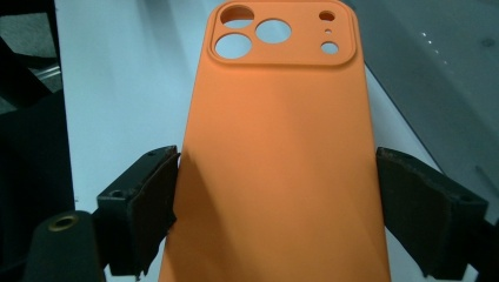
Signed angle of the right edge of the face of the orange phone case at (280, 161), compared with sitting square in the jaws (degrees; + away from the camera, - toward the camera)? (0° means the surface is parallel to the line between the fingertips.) -4
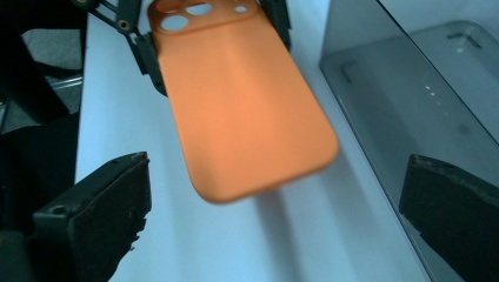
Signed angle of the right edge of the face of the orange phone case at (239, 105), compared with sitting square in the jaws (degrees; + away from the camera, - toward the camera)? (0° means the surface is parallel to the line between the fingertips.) 0
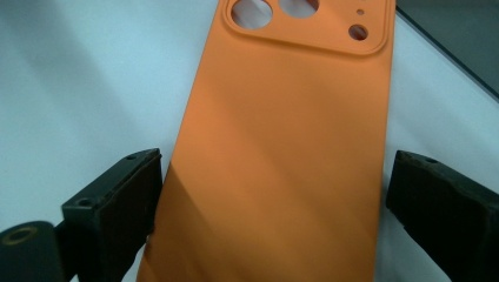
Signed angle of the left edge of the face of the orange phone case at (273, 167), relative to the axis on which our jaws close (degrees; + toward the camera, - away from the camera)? -1
